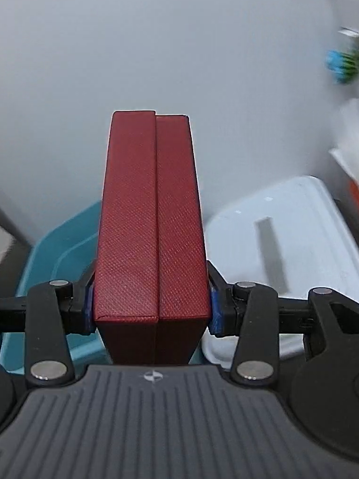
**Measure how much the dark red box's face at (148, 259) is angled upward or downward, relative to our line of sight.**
30° up

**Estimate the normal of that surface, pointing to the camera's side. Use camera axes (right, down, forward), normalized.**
x=0.05, y=-0.55, z=-0.84

